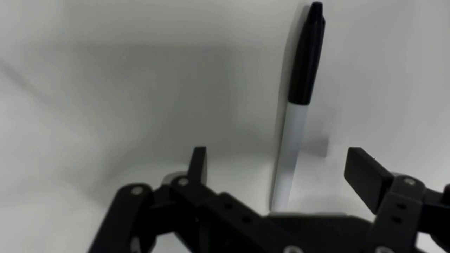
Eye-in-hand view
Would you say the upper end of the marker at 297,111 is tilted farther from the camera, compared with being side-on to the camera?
No
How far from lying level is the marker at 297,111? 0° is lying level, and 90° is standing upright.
5°
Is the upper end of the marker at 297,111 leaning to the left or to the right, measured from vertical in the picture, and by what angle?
11° to the right
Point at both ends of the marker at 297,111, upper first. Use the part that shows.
317,2 and 278,212
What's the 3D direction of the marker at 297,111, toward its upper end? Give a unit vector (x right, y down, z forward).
[0.05, -0.90, -0.43]
